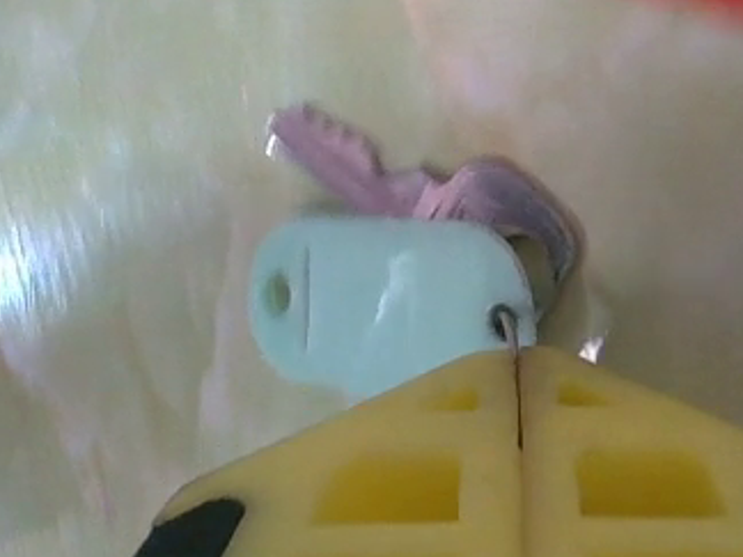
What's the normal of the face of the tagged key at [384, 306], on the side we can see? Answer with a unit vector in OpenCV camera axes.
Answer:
x=-0.67, y=0.15, z=-0.72
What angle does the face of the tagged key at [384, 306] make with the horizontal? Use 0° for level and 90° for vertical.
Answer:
4°
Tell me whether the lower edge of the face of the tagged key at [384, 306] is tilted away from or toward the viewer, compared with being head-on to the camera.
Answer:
Away from the viewer
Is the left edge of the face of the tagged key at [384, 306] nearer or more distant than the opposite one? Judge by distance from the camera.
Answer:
More distant
